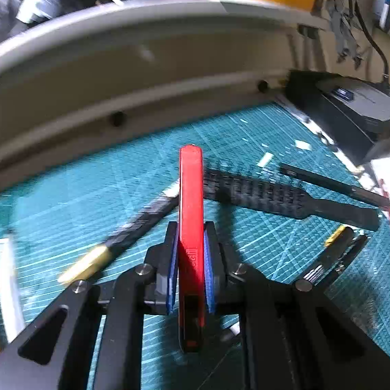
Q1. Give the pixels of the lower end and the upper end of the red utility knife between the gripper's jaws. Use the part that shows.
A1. (190, 352) and (191, 145)

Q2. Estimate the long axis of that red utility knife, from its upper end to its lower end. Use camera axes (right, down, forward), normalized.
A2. (0.00, 0.96, -0.28)

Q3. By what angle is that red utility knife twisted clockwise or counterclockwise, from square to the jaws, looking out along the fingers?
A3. 0 degrees.

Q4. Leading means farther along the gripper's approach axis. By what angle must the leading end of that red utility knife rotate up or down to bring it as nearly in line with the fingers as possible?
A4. Turn it 53 degrees down.

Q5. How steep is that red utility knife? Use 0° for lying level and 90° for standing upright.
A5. 17 degrees.

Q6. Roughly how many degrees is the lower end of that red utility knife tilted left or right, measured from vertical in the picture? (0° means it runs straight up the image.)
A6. 0 degrees.

